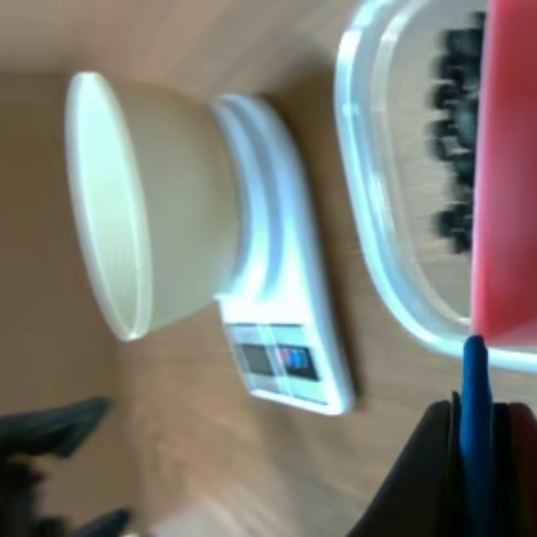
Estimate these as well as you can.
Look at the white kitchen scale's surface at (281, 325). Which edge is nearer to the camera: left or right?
The right edge

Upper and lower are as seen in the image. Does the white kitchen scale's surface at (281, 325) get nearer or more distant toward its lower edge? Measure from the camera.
More distant

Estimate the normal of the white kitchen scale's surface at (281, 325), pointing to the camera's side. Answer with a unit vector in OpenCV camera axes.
[-0.88, 0.29, -0.37]

